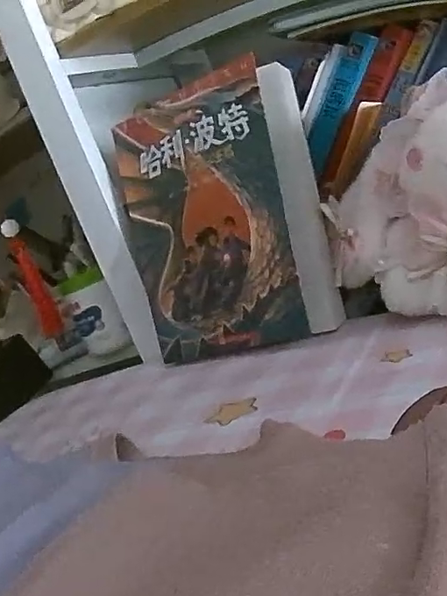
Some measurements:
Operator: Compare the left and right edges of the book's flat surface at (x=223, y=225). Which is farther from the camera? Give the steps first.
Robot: Normal (right, down, forward): (-0.67, 0.13, -0.73)
Result: the left edge
